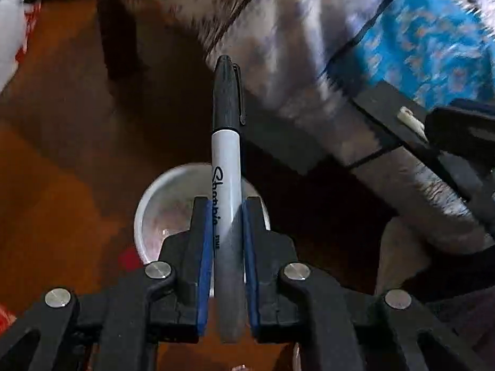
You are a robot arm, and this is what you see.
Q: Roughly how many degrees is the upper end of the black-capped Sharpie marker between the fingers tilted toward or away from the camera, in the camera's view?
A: 32 degrees away
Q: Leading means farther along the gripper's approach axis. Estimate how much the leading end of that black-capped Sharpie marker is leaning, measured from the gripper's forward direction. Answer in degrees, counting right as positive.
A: -1
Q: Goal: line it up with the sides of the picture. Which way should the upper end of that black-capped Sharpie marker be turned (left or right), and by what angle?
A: turn it 1 degree right
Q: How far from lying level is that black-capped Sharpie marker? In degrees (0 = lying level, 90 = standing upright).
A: 13 degrees
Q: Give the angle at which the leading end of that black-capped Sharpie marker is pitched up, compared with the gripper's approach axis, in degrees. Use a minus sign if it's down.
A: 35
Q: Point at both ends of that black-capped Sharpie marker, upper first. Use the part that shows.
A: <224, 56> and <231, 342>
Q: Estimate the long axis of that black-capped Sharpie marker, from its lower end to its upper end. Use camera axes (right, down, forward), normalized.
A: x=-0.05, y=-0.88, z=0.48
